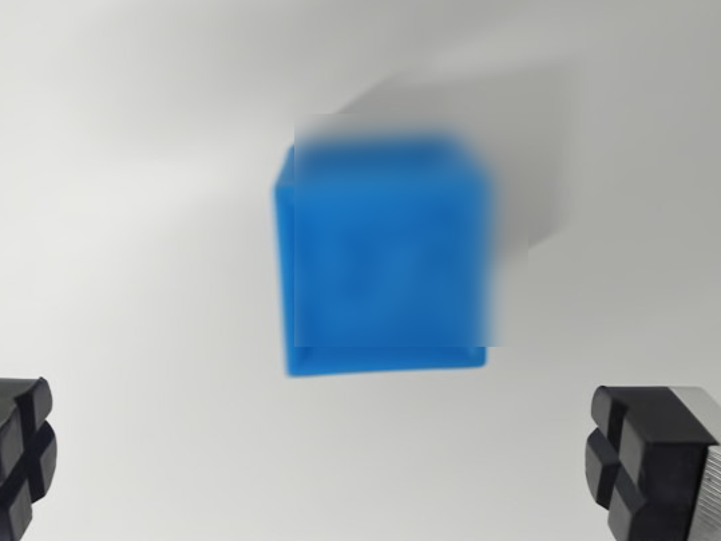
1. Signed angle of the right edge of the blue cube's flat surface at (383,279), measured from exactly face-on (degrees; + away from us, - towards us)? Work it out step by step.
Normal (right, down, forward): [0.03, 0.34, -0.94]
Result: 4
